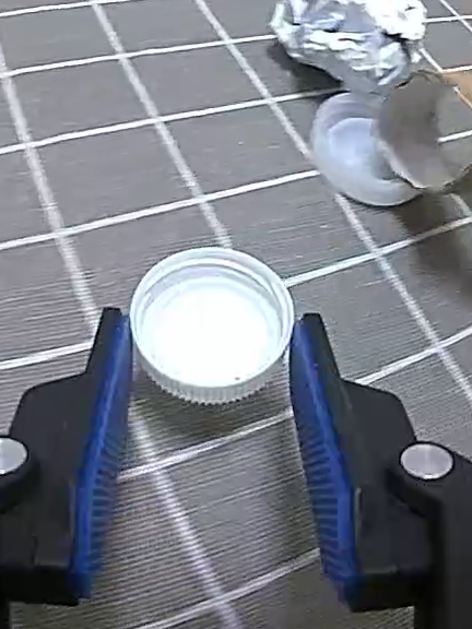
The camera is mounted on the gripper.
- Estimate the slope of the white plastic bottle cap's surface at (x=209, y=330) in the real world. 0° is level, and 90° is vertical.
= 13 degrees
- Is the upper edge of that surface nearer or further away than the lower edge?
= Further away
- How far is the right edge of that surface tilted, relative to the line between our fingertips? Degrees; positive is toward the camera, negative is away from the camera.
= 3
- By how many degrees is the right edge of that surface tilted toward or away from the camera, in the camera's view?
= Toward the camera by 2 degrees
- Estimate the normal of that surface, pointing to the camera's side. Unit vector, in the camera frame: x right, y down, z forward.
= x=0.00, y=-0.55, z=-0.84
